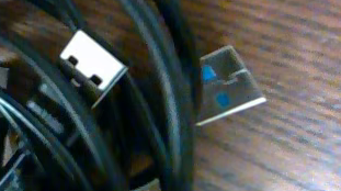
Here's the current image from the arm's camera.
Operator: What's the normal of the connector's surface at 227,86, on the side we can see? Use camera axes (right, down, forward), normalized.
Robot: [0.01, 0.21, -0.98]
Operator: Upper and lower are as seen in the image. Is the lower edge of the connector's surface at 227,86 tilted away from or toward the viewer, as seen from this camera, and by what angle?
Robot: Away by 11 deg.
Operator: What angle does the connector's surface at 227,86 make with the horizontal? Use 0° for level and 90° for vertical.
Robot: 2 deg.
